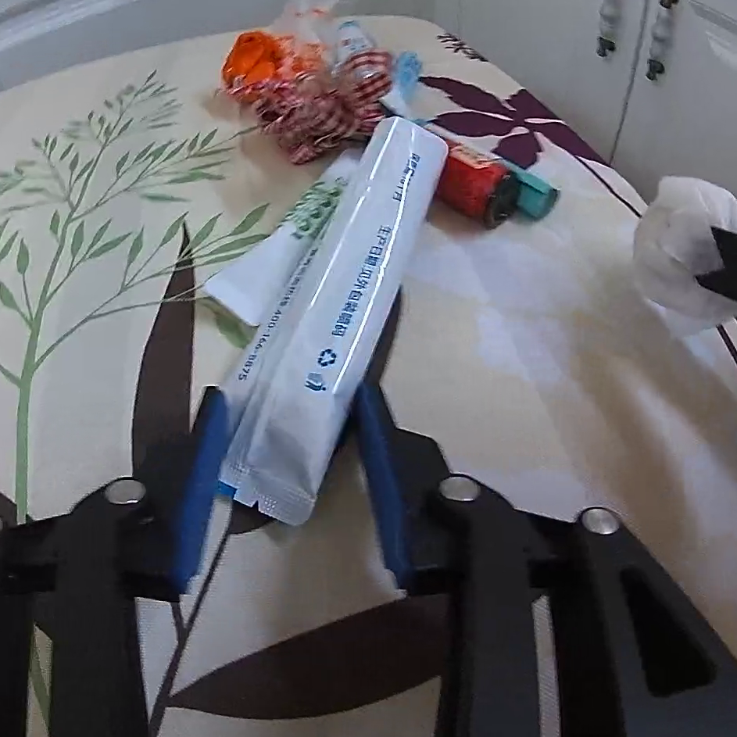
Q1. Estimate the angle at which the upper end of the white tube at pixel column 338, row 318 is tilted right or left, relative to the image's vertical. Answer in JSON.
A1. {"direction": "right", "degrees": 23}

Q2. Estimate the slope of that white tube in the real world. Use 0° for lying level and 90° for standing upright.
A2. 11°

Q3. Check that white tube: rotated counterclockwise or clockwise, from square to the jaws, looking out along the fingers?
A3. clockwise

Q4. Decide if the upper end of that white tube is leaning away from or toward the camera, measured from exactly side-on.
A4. away

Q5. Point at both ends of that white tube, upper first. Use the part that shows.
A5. column 416, row 124 and column 253, row 509

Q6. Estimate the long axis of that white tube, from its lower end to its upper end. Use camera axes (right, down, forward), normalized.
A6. x=0.33, y=-0.88, z=0.35

